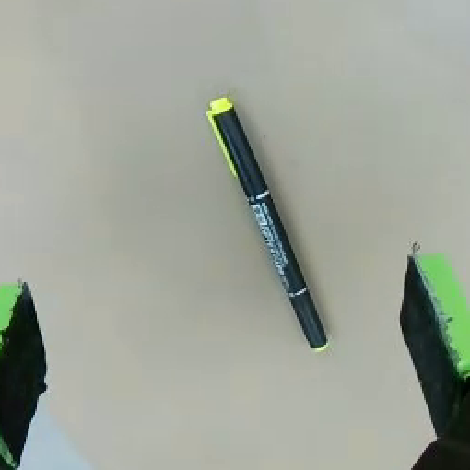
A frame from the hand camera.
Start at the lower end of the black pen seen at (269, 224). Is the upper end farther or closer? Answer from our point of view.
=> closer
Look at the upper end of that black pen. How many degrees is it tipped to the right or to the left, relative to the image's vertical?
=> 23 deg left
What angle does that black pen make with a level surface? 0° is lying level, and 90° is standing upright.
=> 0 deg
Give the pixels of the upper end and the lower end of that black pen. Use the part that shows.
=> (215, 99) and (322, 349)
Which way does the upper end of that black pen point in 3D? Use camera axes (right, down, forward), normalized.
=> [-0.39, -0.88, -0.28]
